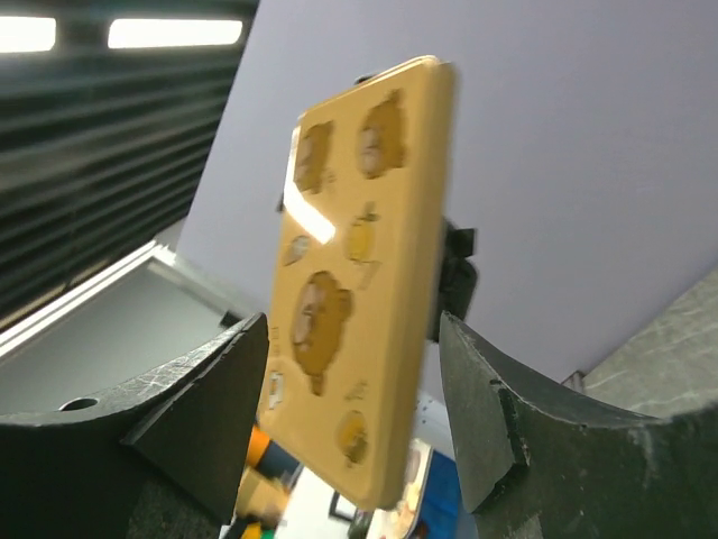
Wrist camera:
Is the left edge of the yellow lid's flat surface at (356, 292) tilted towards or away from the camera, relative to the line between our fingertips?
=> Away
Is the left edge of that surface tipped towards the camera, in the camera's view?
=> No
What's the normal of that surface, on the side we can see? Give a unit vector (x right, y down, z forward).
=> (-0.79, -0.13, -0.60)
